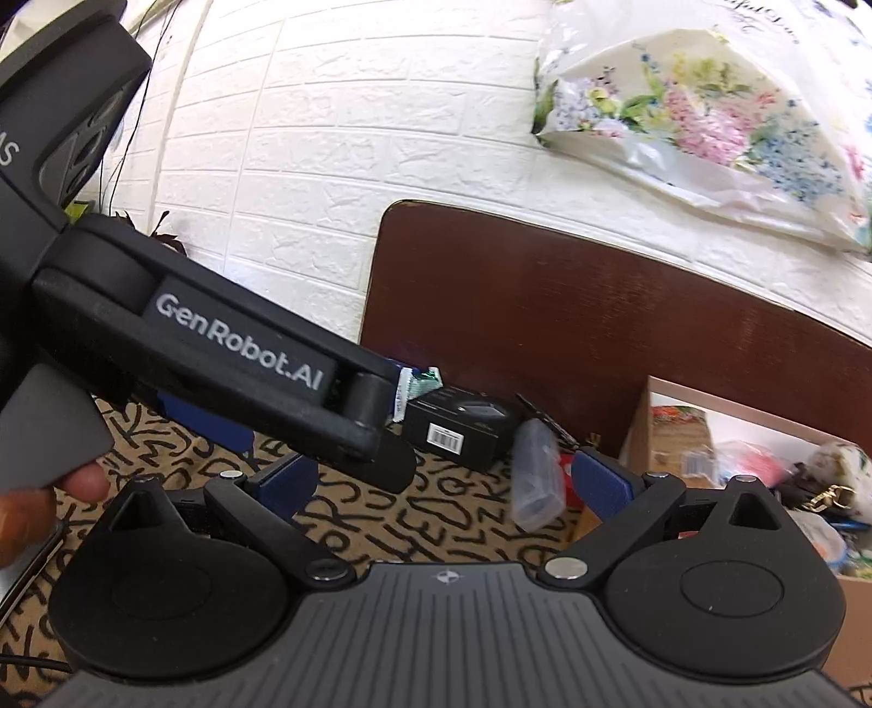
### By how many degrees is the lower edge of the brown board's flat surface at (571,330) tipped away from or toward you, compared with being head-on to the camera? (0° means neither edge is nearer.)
6° away

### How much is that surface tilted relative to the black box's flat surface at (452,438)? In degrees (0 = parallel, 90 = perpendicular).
4°

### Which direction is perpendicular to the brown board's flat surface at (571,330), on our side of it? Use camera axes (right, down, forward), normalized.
[-0.43, 0.17, -0.89]

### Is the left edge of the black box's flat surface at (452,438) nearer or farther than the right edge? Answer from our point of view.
farther

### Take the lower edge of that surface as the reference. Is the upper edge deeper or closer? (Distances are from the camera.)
closer

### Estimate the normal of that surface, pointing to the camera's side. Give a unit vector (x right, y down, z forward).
[-0.44, 0.10, -0.89]

